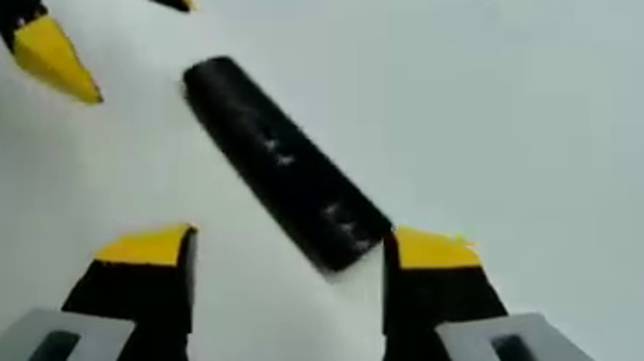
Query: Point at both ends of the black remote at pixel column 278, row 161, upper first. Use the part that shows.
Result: column 198, row 61 and column 362, row 256
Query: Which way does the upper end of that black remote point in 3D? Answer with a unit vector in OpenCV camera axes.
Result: (-0.63, -0.71, 0.32)
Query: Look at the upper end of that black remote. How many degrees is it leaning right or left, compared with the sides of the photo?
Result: left by 40 degrees
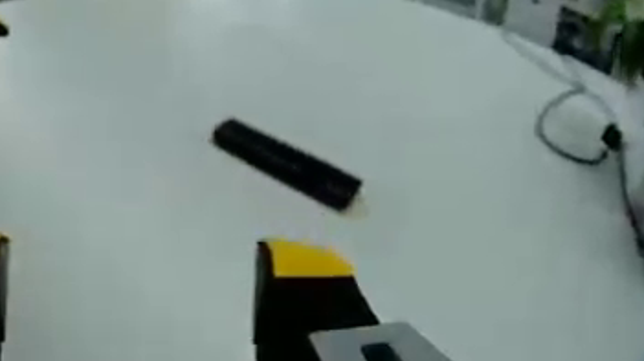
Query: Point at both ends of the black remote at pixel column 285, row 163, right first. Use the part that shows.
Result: column 354, row 197 and column 216, row 128
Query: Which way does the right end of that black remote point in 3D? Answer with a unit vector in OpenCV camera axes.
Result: (0.88, 0.45, -0.18)
